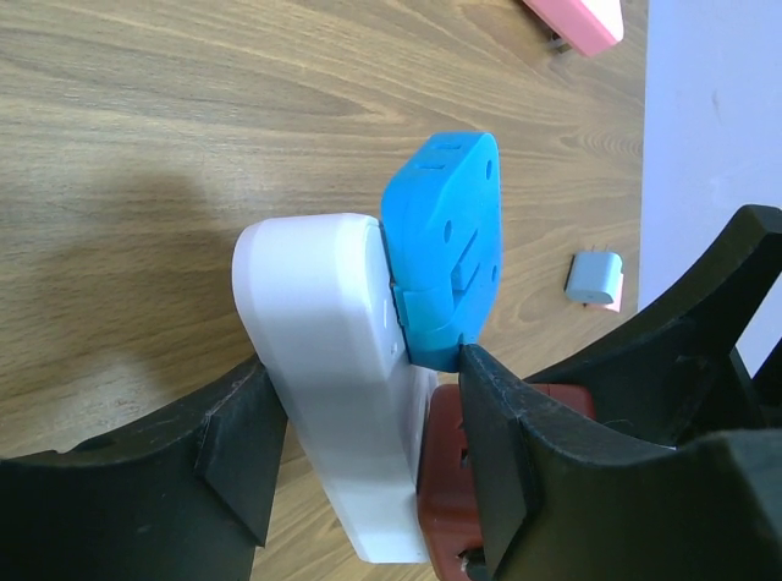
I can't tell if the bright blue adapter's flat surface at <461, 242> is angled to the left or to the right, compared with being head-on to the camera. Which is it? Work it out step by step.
Normal (right, down, forward): x=0.86, y=0.11, z=-0.49
Result: To the right.
